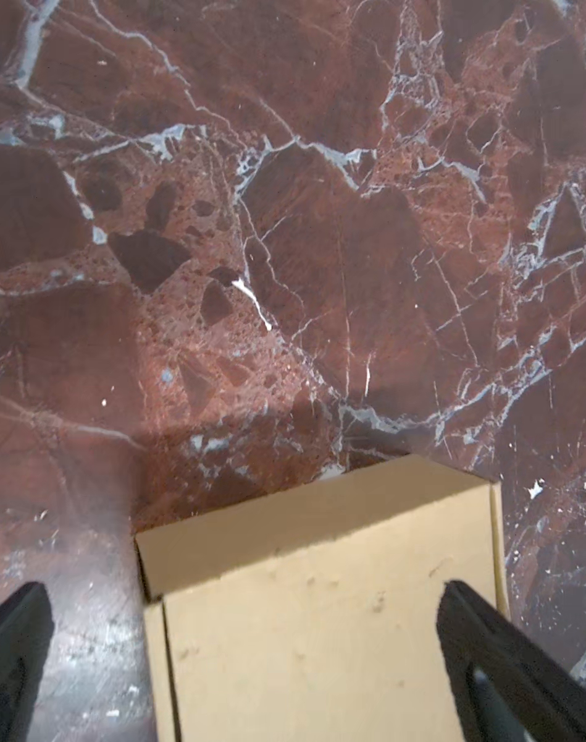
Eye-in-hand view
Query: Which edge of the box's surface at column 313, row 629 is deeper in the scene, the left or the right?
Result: right
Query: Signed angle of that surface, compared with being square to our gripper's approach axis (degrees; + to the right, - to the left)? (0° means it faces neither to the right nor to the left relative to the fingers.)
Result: 22
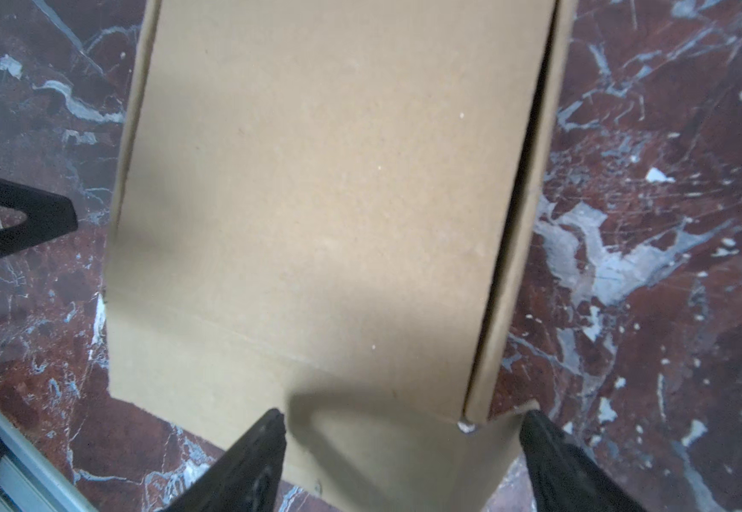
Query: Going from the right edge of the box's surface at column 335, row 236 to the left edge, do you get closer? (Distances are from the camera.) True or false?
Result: false
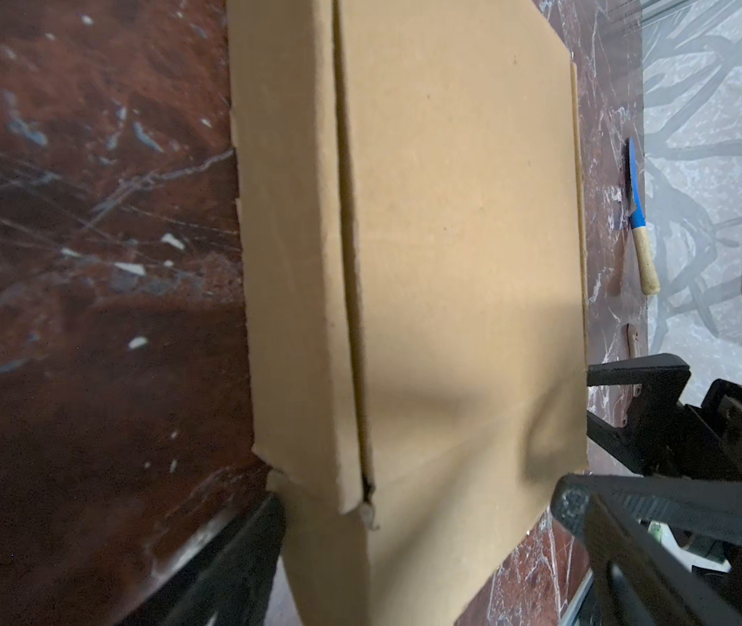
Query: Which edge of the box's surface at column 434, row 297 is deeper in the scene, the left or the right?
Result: right
